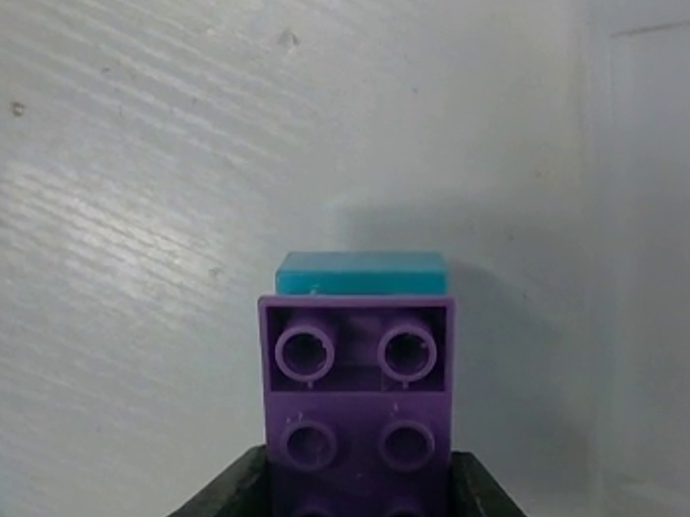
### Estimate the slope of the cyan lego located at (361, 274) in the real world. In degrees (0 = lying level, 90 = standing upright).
4°

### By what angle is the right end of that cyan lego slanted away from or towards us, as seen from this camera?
Towards us by 7°

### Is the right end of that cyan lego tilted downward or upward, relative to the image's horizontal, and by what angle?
0°

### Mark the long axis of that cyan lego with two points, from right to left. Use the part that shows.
(447, 275) and (275, 273)

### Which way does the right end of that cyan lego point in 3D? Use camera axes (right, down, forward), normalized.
[0.99, 0.00, -0.15]

